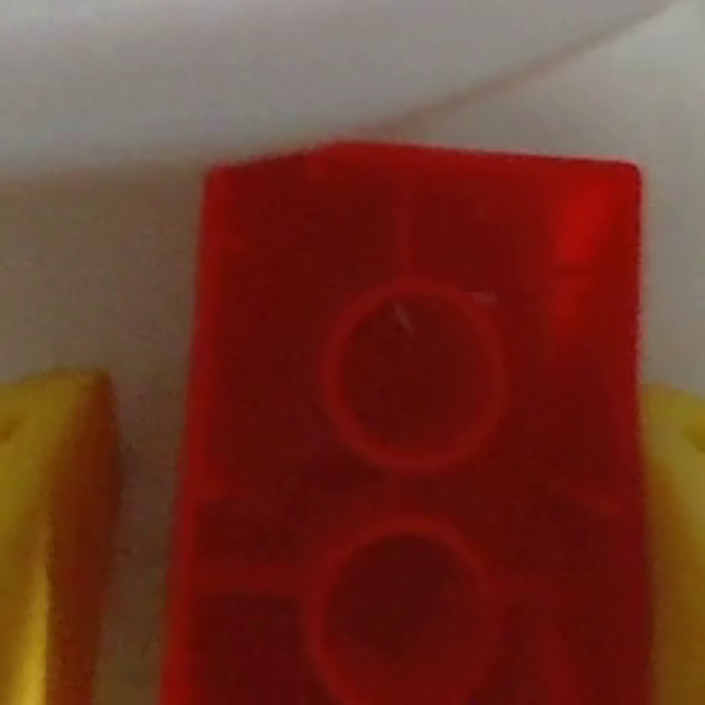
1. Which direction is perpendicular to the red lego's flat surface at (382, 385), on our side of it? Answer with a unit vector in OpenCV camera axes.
[0.09, 0.05, -0.99]
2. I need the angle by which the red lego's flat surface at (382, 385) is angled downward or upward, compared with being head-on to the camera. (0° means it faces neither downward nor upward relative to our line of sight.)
Downward by 4 deg
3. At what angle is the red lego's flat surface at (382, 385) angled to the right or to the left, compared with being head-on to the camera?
To the right by 7 deg
